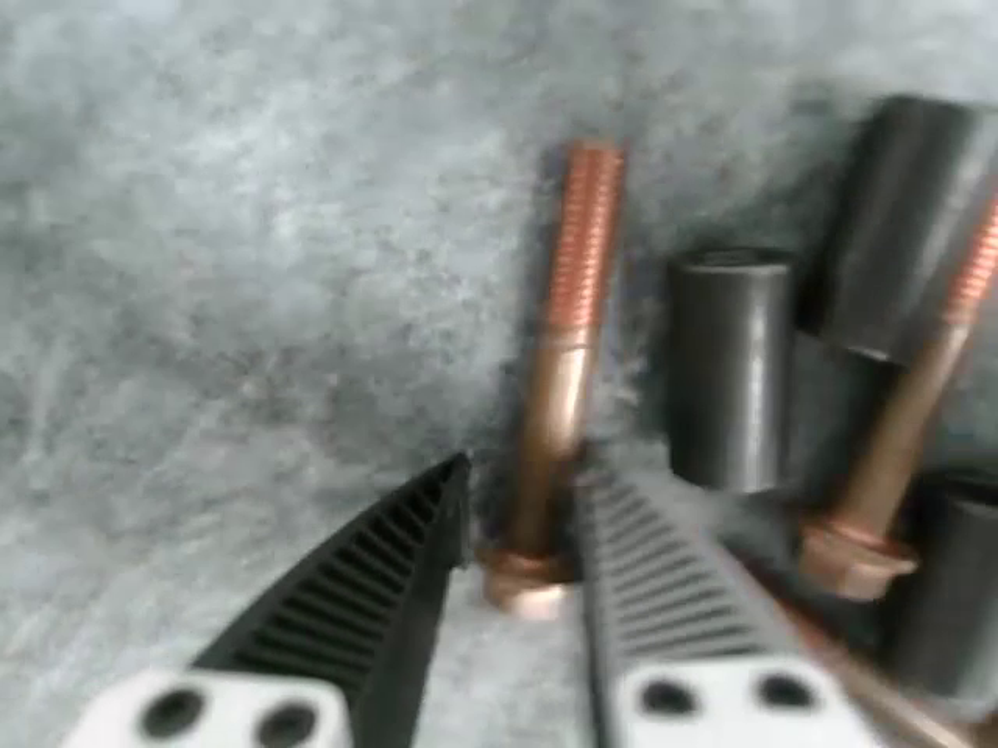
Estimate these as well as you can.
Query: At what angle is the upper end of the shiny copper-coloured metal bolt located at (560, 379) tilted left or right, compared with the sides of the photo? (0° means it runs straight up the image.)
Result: 11 deg right.
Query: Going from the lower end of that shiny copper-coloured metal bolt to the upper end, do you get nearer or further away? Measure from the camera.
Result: Nearer.
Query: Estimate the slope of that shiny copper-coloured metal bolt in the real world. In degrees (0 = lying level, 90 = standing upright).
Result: 1 deg.
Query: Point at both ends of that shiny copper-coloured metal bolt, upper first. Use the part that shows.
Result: (606, 143) and (515, 614)
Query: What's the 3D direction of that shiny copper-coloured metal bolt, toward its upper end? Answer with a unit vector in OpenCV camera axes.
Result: [0.15, -0.94, -0.31]
